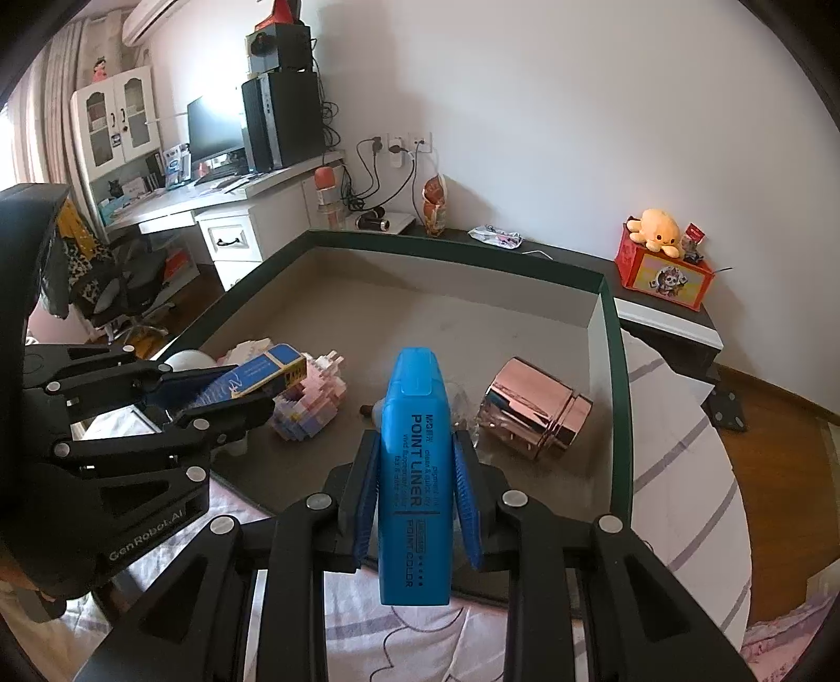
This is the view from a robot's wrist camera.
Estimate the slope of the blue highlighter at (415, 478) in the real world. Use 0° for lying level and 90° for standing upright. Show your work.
Ends: lower (411, 605); upper (418, 348)
Axis, upper to lower (right, down, forward): x=-0.01, y=0.79, z=-0.61
Up: x=-0.03, y=-0.74, z=-0.67
Result: 10°
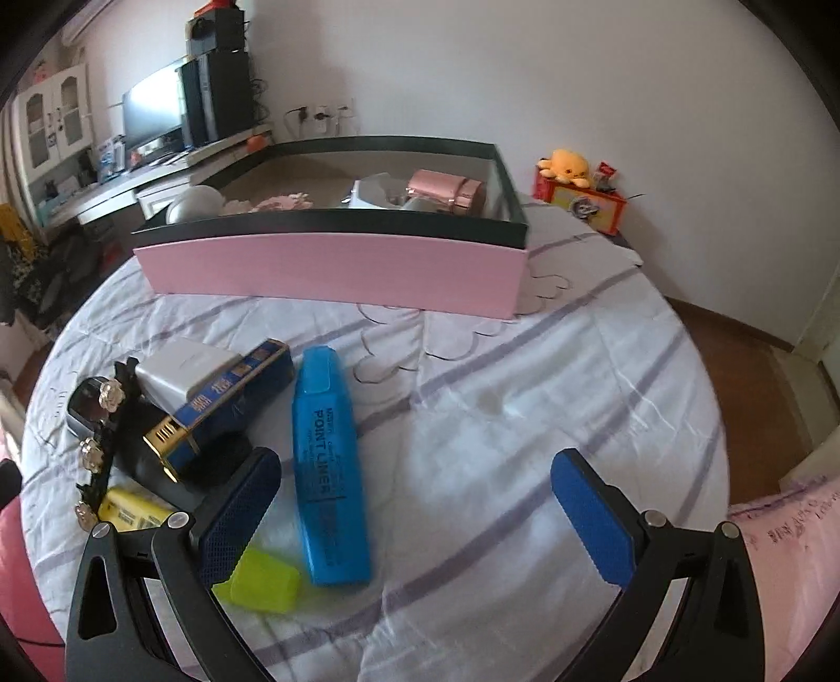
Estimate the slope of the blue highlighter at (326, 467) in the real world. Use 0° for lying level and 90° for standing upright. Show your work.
Ends: upper (318, 346); lower (344, 584)
Axis, lower to upper (right, down, forward): x=-0.23, y=-0.72, z=0.65
Up: x=0.02, y=-0.71, z=-0.71
Result: 2°
